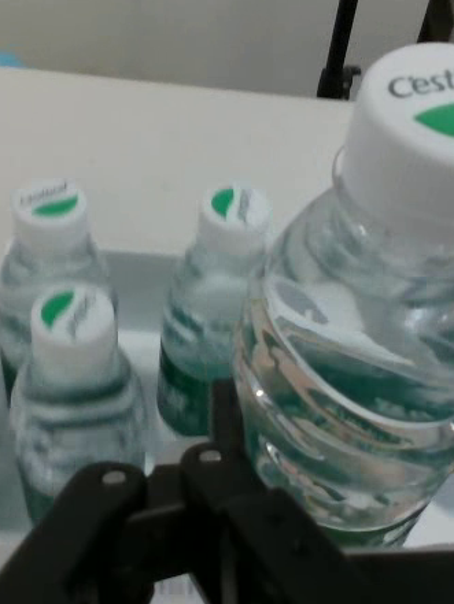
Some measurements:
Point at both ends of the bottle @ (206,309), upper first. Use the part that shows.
(242,185) and (171,432)
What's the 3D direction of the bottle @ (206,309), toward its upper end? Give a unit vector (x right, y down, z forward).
[0.23, -0.73, -0.64]
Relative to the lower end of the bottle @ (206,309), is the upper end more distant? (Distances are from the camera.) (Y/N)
N
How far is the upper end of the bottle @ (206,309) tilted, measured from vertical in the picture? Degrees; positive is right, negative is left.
16
